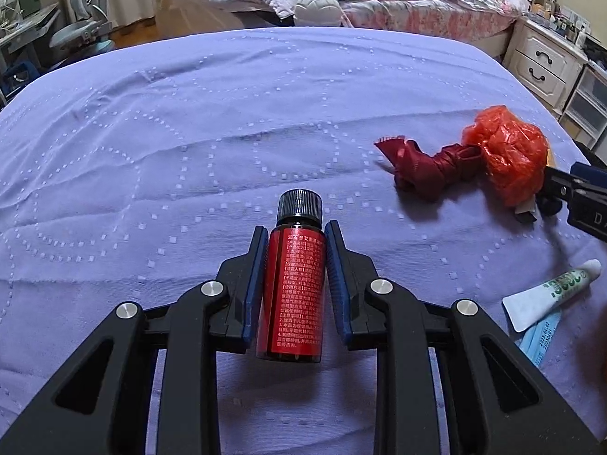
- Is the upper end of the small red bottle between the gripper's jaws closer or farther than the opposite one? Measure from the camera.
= Farther.
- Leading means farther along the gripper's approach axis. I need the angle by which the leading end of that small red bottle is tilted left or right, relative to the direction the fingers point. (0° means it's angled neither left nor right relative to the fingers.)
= 6° right.
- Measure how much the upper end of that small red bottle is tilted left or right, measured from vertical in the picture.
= 5° right.
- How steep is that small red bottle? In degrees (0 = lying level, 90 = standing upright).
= 5°.
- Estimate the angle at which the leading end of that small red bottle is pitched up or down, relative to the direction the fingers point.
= 36° up.
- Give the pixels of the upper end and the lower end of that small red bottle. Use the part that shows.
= column 303, row 189 and column 287, row 361
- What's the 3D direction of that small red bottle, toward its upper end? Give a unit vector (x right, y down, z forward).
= (0.07, -0.90, 0.44)
